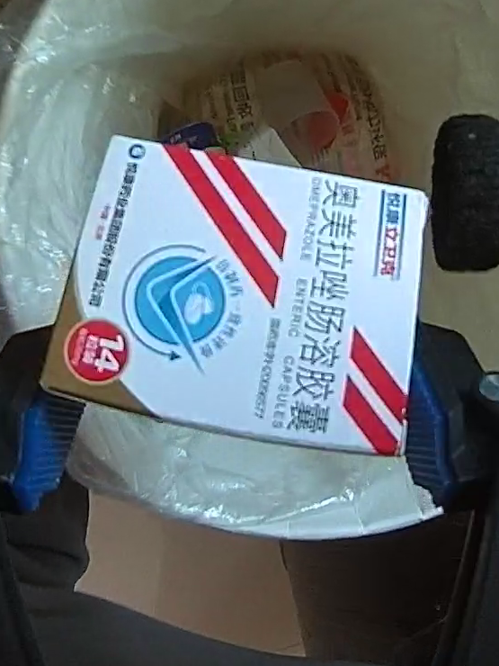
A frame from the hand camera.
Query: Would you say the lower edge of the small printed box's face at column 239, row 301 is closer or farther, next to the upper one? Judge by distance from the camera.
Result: Closer.
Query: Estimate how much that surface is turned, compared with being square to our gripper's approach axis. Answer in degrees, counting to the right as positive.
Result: 2
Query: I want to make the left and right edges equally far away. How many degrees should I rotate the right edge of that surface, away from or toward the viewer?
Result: Turn it toward the viewer by 3 degrees.
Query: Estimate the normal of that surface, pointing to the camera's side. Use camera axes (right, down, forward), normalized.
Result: x=0.06, y=-0.13, z=-0.99
